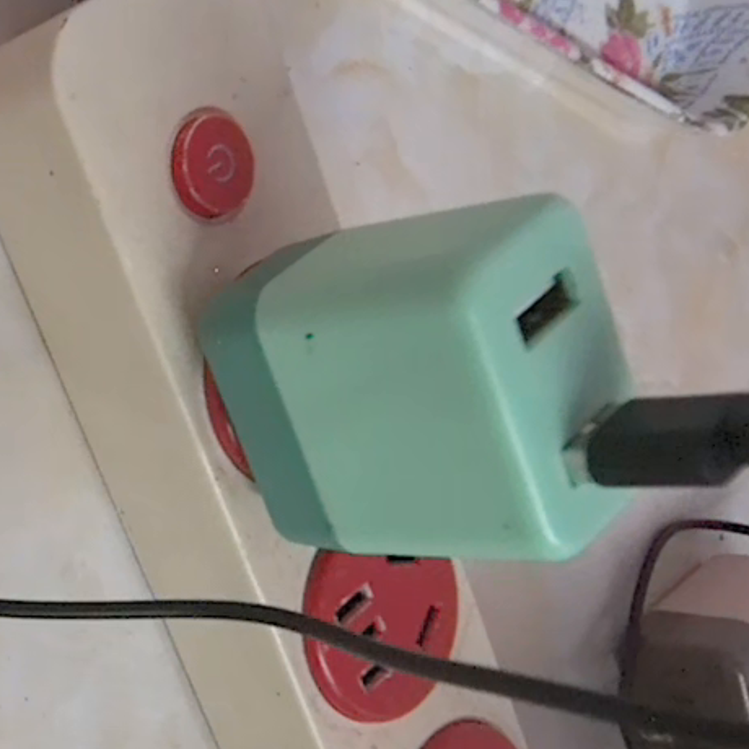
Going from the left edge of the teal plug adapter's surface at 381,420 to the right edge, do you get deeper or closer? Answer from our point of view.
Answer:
closer
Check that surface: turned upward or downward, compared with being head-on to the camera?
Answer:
downward
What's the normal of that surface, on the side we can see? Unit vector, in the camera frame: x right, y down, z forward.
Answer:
(-0.46, 0.47, -0.75)
